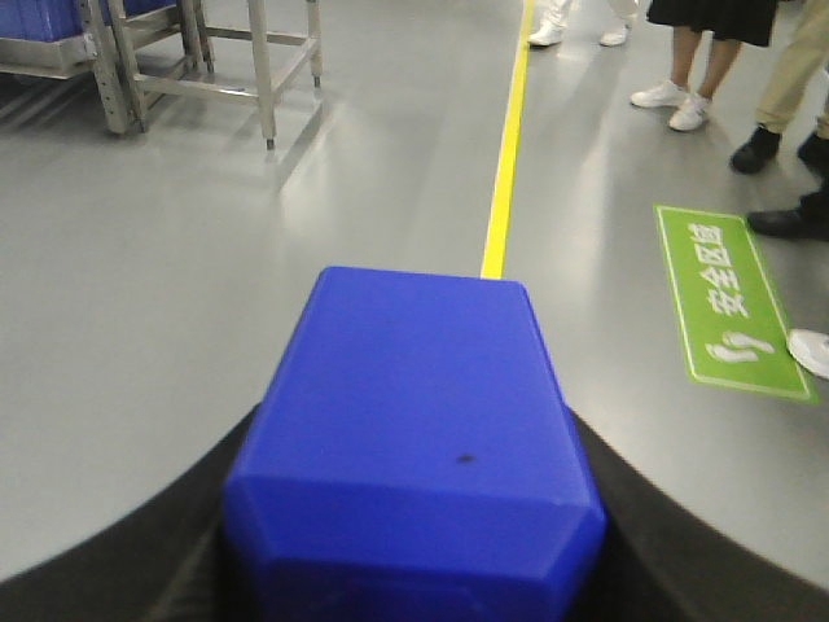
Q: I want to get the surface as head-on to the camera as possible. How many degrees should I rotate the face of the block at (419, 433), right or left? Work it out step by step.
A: Normal (right, down, forward): x=0.06, y=-0.85, z=-0.52
Result: turn it 5 deg left
